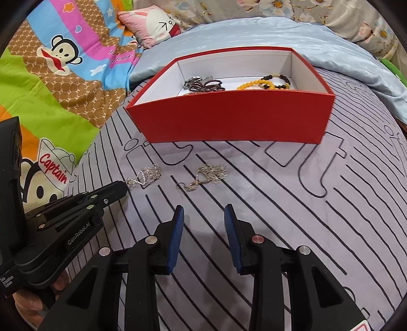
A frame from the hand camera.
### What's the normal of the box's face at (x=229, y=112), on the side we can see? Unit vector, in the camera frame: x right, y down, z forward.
x=-0.20, y=0.84, z=-0.50

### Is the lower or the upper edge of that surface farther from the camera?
Lower.

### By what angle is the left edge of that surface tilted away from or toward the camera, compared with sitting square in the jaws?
Away by 11 deg.

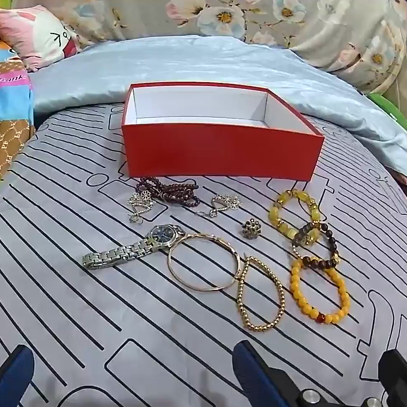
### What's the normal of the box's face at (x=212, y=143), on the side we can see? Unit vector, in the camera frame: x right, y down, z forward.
x=0.13, y=0.67, z=-0.73

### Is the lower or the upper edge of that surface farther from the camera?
Lower.

